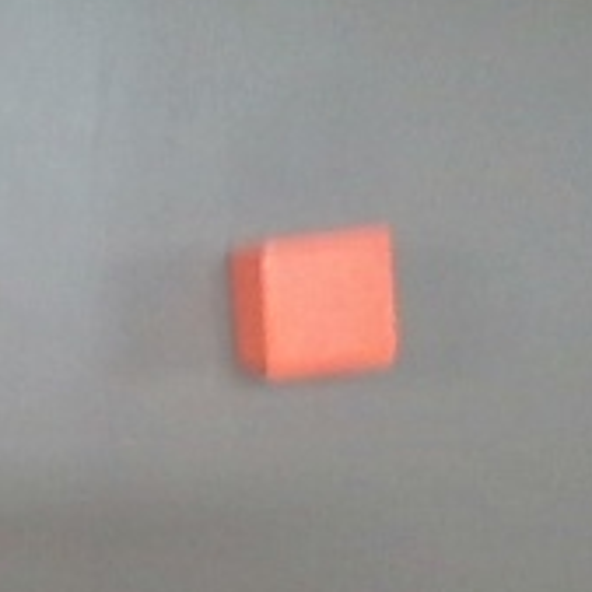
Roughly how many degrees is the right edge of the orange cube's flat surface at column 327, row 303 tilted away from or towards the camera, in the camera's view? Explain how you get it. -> Normal (right, down, forward): [0.28, 0.02, -0.96]
Result: 17 degrees away
